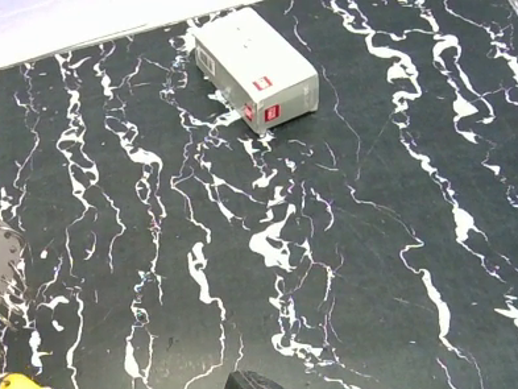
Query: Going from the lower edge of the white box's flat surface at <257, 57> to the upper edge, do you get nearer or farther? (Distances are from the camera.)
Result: Farther
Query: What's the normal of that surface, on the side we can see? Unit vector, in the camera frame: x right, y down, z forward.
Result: [-0.02, -0.65, -0.76]
